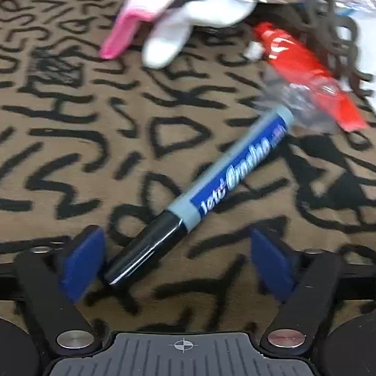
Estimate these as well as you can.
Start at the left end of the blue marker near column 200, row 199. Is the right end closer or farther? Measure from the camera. Farther.
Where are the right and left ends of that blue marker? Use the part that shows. column 290, row 110 and column 108, row 284
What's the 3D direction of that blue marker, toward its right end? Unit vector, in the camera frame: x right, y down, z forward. (0.65, -0.59, 0.47)
